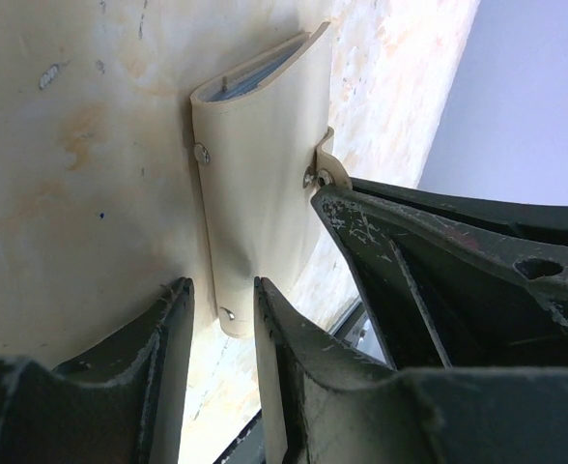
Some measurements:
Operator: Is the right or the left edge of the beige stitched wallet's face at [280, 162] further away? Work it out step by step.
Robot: Normal (right, down, forward): x=0.85, y=0.35, z=-0.38
Result: Right.
